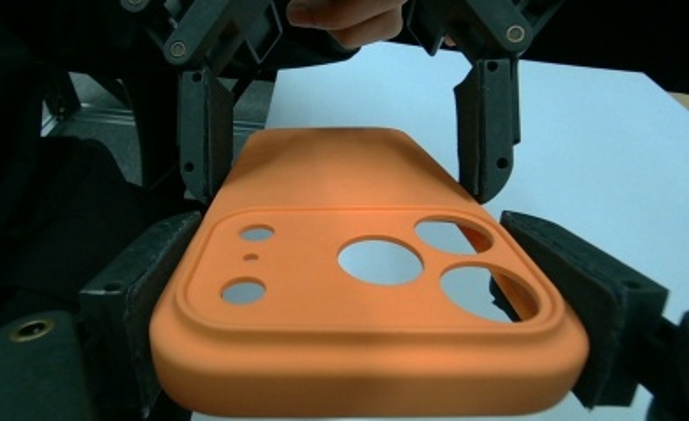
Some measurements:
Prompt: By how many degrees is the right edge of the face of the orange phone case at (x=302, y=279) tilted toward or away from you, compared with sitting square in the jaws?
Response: 0°

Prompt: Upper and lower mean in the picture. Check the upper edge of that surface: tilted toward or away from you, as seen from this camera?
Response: Away

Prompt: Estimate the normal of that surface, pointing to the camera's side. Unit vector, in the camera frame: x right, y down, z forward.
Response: x=0.04, y=-0.87, z=-0.50

